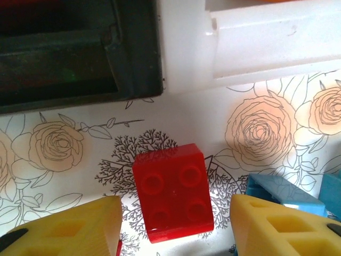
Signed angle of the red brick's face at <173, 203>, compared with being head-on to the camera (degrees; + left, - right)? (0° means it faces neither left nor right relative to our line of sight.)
-2

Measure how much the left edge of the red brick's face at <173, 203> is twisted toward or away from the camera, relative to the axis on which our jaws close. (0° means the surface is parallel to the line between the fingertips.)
Toward by 2°

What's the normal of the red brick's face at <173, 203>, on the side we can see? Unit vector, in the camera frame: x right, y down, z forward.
(0.02, 0.06, -1.00)

